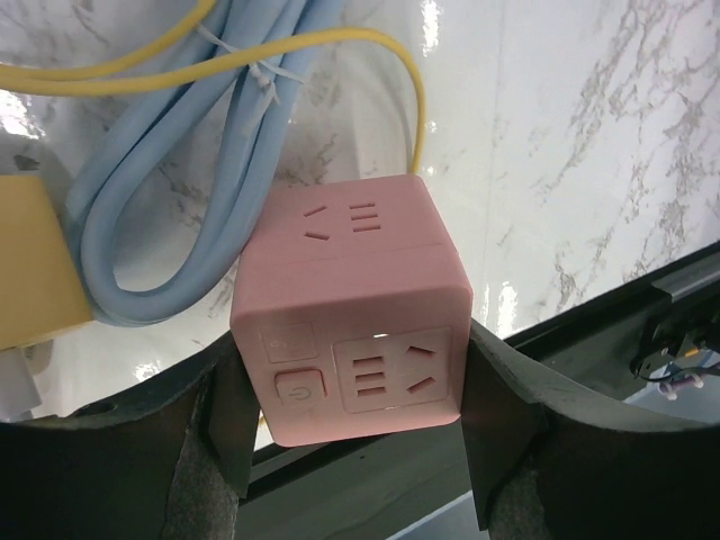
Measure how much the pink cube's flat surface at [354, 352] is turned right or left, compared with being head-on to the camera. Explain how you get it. Normal (right, down, forward): x=0.11, y=0.51, z=-0.85
Result: Right by 8 deg.
